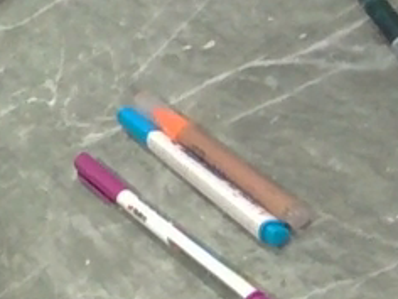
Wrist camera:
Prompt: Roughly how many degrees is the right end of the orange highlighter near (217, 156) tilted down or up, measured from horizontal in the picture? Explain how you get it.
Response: Ends: right (309, 223); left (135, 96)
Result: 36 degrees down.

